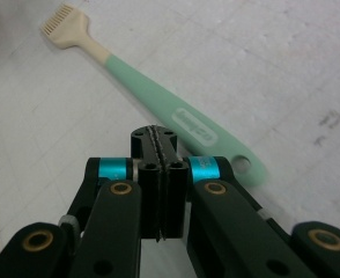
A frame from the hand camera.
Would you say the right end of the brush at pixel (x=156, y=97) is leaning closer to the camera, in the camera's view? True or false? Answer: true
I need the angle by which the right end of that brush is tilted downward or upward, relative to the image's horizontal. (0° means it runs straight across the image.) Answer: down by 39 degrees
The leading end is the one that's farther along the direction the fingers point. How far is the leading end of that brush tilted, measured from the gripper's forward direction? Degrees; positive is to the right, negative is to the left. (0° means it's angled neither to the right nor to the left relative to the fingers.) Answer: -36
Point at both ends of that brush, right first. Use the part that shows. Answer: (x=261, y=182) and (x=50, y=11)
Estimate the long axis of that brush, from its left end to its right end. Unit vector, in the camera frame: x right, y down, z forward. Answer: [0.64, 0.60, -0.49]
